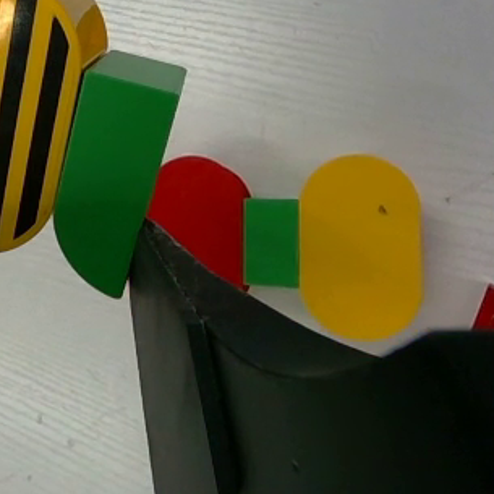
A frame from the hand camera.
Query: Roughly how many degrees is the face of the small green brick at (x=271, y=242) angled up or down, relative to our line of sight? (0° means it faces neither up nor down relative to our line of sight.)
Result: down by 1°
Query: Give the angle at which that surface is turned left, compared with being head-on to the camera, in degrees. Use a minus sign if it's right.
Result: 5
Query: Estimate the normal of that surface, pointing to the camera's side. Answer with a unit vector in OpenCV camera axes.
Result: (-0.12, 0.02, -0.99)
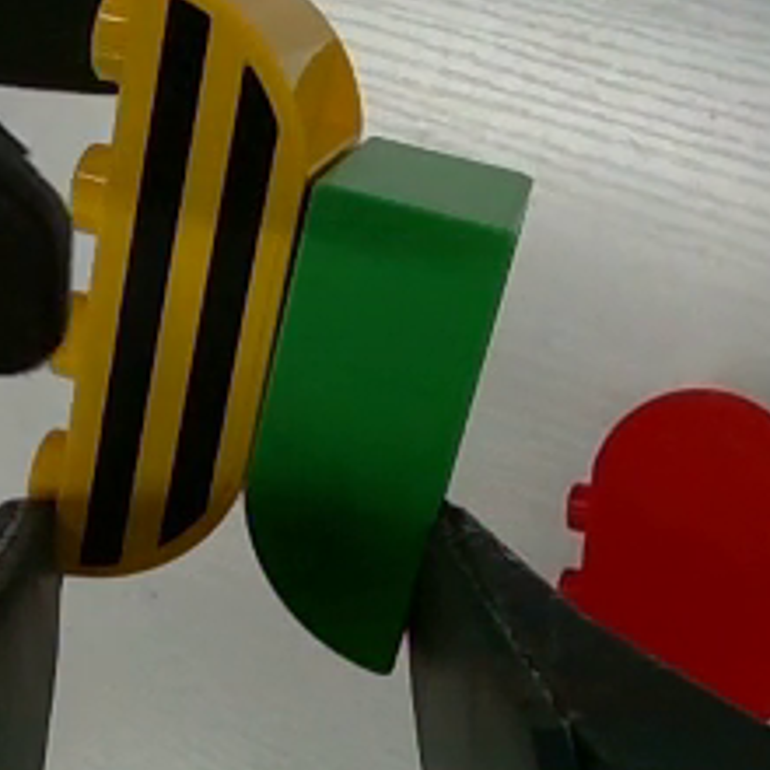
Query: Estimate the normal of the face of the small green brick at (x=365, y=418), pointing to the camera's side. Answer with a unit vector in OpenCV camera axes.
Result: (-0.08, 0.33, -0.94)
